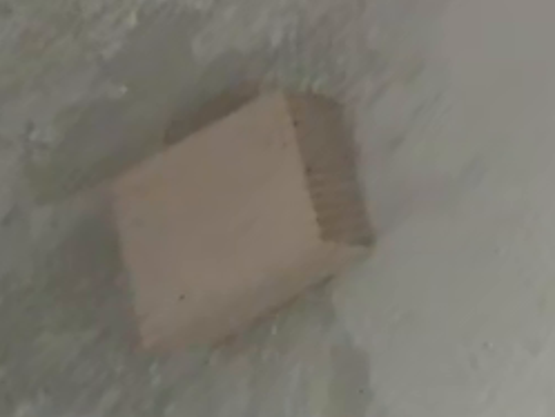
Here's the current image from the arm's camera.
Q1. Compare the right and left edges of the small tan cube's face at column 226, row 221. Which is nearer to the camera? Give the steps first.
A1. Normal (right, down, forward): (-0.46, -0.11, -0.88)
Result: The right edge.

